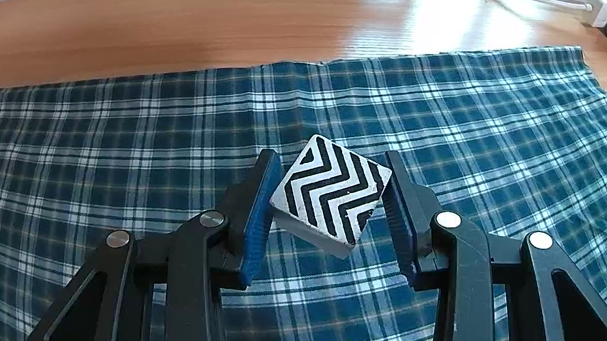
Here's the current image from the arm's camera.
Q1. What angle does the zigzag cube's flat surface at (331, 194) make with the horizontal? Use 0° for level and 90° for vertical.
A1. 7 degrees

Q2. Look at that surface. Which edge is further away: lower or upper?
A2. upper

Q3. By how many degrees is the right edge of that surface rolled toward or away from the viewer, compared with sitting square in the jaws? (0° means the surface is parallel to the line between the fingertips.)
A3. away by 4 degrees

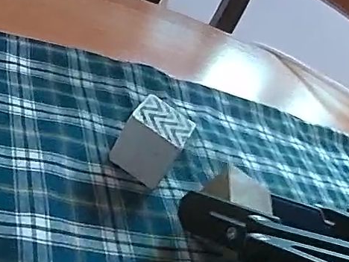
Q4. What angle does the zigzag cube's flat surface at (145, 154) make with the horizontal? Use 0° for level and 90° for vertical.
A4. 90 degrees

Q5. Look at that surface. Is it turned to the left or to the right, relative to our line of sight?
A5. left

